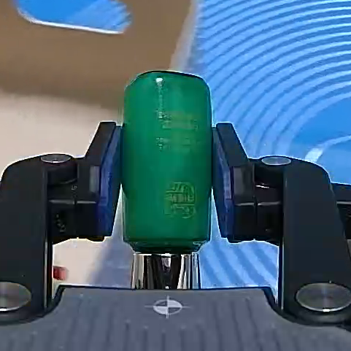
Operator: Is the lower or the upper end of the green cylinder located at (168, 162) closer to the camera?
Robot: Lower
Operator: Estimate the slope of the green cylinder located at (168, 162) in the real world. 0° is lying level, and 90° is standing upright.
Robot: 18°
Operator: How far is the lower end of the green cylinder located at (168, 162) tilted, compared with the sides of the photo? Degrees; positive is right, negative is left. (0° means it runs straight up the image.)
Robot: 0
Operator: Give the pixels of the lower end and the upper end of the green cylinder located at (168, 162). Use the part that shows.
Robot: (168, 252) and (168, 71)
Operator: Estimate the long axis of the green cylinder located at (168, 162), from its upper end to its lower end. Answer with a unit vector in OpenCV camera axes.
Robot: [0.01, 0.97, -0.25]
